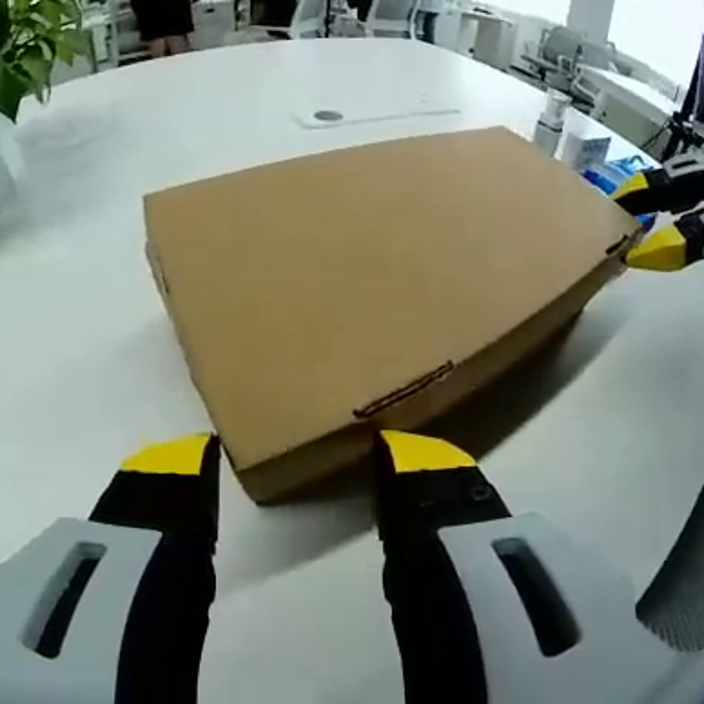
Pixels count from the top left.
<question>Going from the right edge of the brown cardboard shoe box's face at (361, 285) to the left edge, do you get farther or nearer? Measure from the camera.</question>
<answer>Nearer</answer>
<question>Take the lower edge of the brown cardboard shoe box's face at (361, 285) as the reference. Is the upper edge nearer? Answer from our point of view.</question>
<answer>No</answer>
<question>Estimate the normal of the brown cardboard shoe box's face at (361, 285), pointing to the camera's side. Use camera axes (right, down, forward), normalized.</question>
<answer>x=0.12, y=-0.53, z=-0.84</answer>
